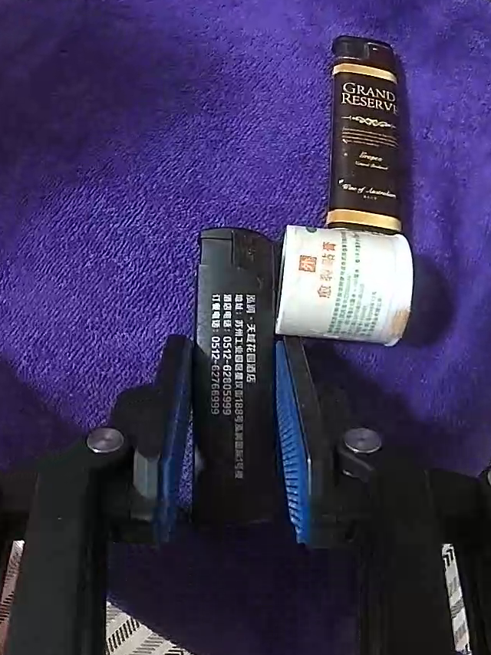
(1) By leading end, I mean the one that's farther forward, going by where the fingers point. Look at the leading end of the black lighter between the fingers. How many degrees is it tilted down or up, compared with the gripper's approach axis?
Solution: 54 deg up
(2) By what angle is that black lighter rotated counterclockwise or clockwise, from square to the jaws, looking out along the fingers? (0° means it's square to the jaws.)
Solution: 3 deg counterclockwise
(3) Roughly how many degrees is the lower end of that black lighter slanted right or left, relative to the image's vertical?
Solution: 2 deg right
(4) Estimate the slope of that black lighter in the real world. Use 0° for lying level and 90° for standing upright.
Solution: 1 deg
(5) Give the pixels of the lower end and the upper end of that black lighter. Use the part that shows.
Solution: 240,525 and 229,227
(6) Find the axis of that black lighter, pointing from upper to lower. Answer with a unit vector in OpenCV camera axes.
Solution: [0.04, 0.98, -0.17]
